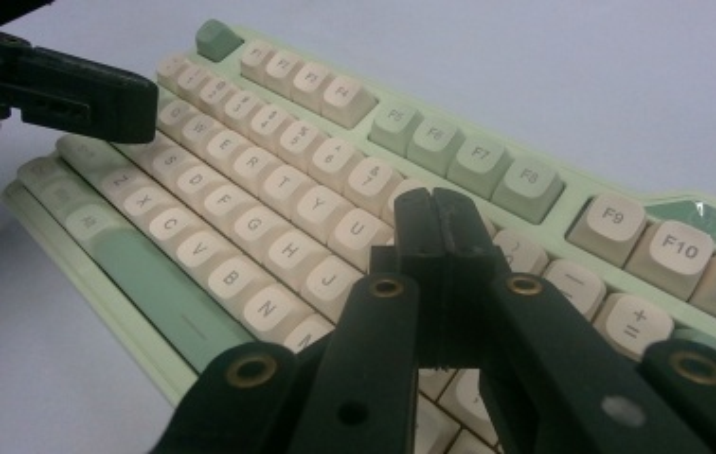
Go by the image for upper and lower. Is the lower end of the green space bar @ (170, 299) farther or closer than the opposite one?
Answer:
Closer
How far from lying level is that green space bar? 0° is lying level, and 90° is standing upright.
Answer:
1 degree
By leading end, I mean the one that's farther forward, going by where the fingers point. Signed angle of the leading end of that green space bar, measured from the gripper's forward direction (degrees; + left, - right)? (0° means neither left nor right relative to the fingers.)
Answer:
54
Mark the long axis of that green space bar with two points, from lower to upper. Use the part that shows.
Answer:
(230, 360) and (106, 233)
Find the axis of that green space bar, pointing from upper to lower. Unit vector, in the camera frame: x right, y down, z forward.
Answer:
x=0.72, y=0.46, z=-0.52
